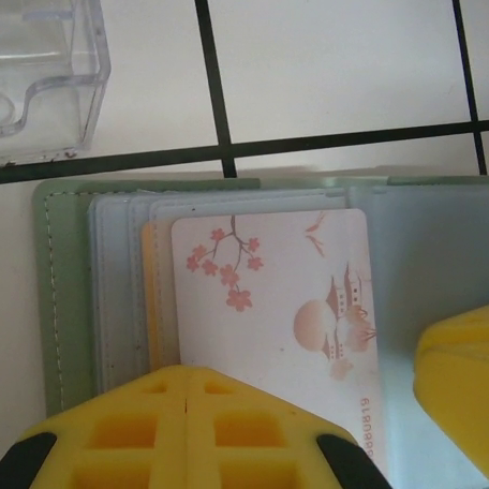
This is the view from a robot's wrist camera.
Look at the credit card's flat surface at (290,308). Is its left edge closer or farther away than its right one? Closer.
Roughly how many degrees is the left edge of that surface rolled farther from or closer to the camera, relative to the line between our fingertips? 20° closer to the camera.
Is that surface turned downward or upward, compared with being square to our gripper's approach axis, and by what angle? 29° upward.
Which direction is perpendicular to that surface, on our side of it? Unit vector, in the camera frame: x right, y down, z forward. [0.47, -0.03, -0.88]
